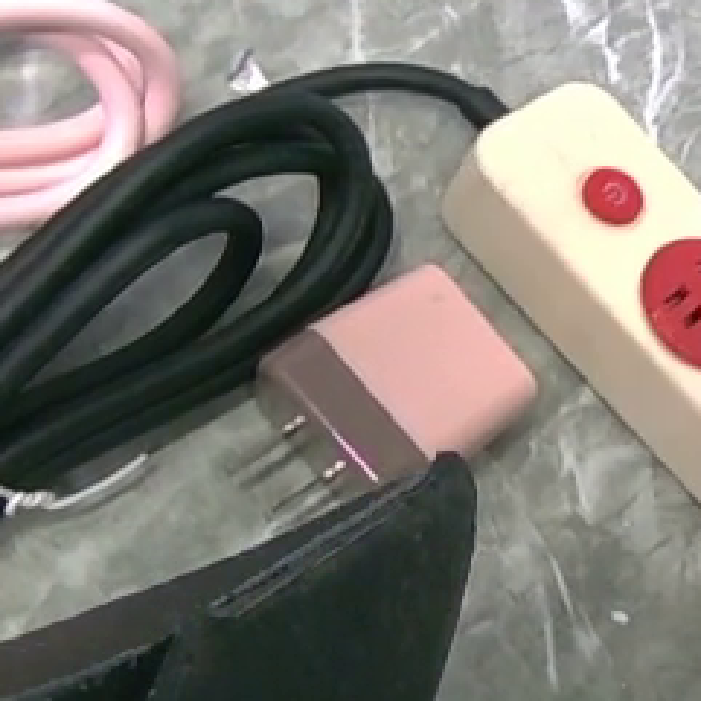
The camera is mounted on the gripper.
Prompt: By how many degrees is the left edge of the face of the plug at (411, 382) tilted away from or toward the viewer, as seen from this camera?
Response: toward by 11°

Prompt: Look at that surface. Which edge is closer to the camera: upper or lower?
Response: lower

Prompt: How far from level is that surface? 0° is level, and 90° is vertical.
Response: 1°

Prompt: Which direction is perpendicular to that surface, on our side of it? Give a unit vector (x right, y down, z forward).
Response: (0.14, -0.39, -0.91)

